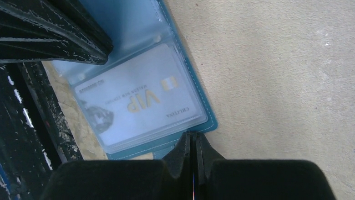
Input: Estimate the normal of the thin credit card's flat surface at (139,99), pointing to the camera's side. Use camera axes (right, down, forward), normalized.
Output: x=-0.27, y=0.29, z=-0.92
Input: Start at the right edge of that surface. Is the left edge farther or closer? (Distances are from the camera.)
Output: farther
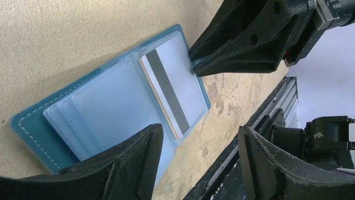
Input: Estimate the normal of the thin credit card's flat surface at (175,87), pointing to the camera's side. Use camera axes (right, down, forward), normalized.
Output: x=0.76, y=0.00, z=-0.65
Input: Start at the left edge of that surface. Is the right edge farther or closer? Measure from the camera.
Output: farther
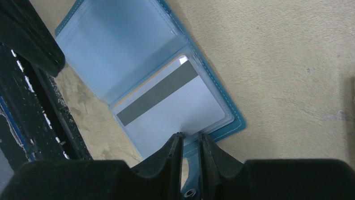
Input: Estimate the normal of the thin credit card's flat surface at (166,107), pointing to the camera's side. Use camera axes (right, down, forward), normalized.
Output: x=-0.38, y=0.27, z=-0.88
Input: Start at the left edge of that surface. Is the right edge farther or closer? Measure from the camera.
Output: closer
